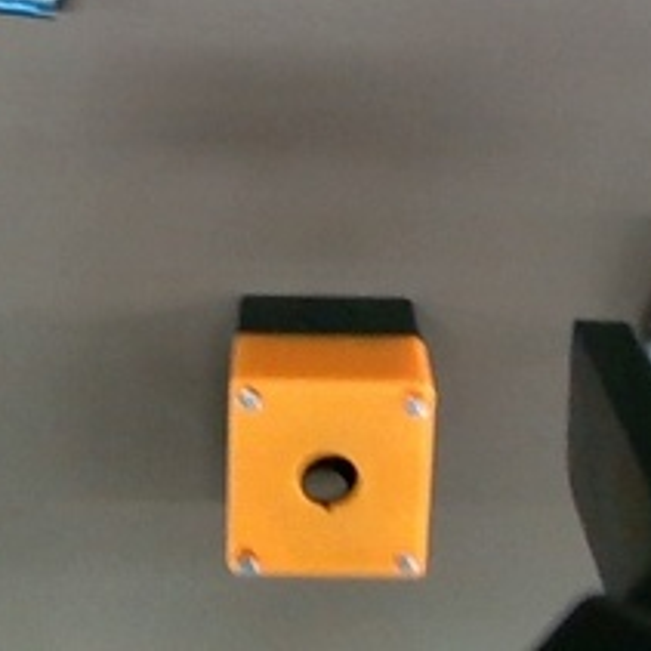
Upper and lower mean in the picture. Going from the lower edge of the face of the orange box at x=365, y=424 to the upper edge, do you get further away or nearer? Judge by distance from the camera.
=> Nearer
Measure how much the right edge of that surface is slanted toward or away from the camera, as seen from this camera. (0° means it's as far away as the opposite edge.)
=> 4 degrees away
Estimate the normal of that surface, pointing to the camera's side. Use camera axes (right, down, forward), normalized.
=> [0.03, 0.47, -0.88]
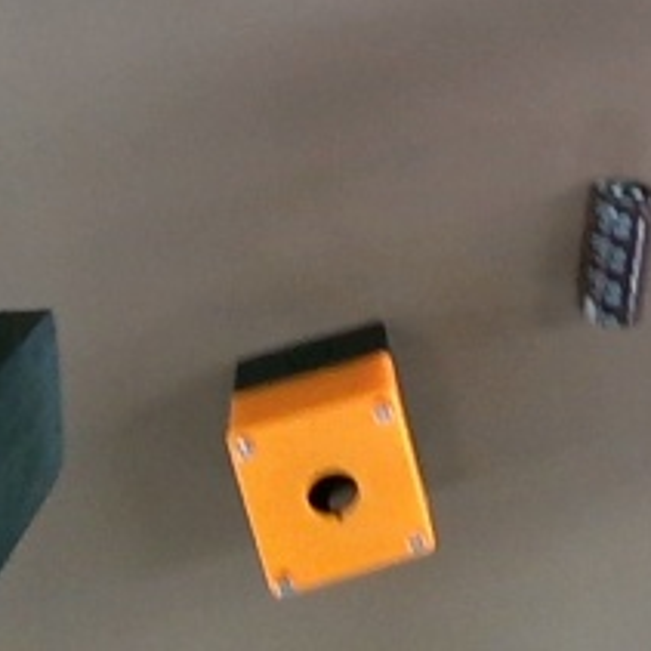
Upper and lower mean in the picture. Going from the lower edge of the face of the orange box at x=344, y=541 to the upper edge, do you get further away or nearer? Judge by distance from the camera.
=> Nearer
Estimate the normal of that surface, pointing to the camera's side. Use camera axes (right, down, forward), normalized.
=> [0.02, 0.44, -0.90]
